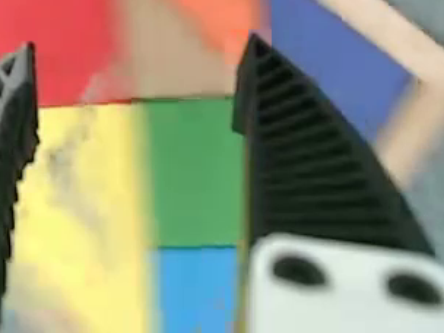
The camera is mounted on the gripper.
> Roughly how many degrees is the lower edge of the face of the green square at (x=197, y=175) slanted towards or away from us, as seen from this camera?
7 degrees away
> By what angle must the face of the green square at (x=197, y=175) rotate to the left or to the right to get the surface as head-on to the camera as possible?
Turn it 1 degree left
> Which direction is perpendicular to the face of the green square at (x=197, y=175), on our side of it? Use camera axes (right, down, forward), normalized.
[0.06, 0.11, -0.99]
